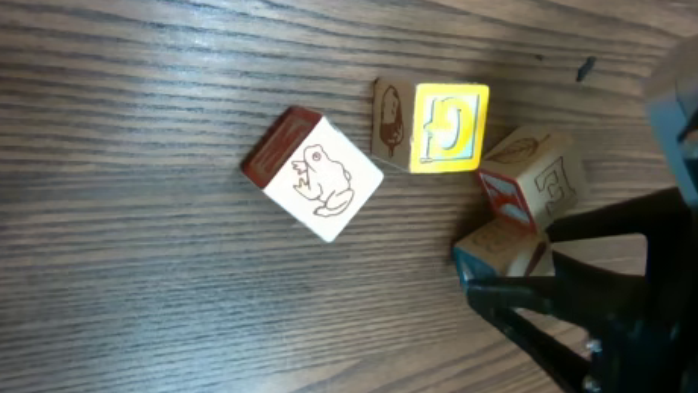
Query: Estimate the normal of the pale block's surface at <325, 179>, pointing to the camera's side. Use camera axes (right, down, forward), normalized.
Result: [0.40, 0.25, -0.88]
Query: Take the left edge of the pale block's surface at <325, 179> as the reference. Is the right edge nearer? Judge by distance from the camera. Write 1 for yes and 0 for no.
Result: 0
